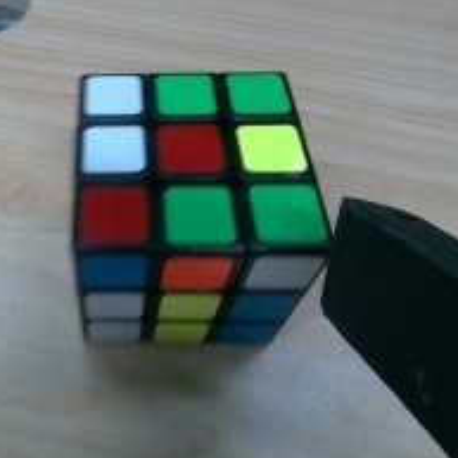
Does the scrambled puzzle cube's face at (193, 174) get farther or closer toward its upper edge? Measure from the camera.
Farther

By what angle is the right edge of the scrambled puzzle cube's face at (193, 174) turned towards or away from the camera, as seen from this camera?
10° away

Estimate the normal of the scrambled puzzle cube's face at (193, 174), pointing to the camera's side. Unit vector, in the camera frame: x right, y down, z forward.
(0.20, -0.51, -0.84)

